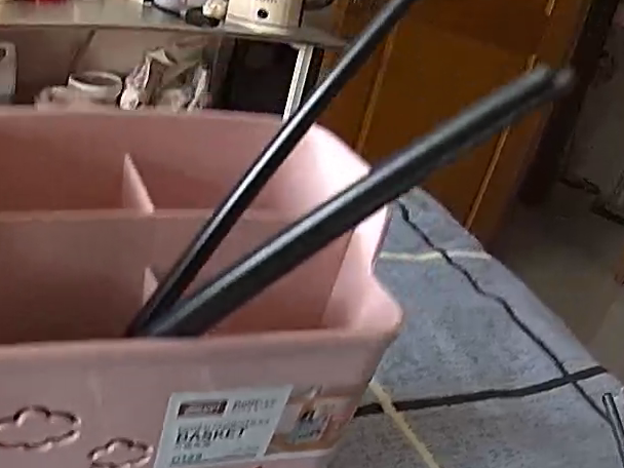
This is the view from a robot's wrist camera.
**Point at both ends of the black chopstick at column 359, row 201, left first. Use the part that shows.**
column 153, row 346 and column 567, row 69

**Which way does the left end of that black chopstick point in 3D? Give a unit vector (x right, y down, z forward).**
[-0.76, 0.54, 0.36]

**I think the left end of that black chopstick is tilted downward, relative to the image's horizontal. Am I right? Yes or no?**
Yes.

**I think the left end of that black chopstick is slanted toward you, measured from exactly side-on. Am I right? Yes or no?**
No.

